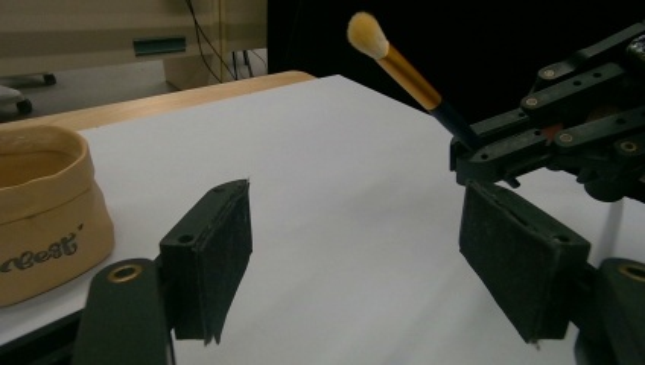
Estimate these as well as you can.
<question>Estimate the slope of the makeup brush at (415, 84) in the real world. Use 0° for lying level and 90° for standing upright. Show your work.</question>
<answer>Ends: upper (351, 19); lower (478, 148)
Axis, lower to upper (right, down, forward): (-0.68, -0.31, -0.66)
Up: (0.13, -0.80, -0.59)
Result: 33°.</answer>
